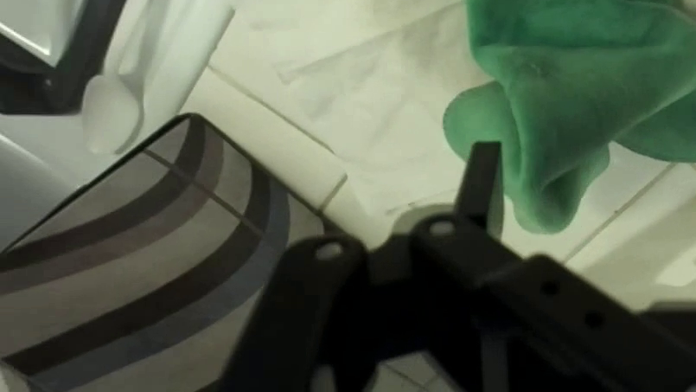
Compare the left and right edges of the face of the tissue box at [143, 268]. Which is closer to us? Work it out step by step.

Normal (right, down, forward): (0.45, -0.47, -0.76)
Result: left

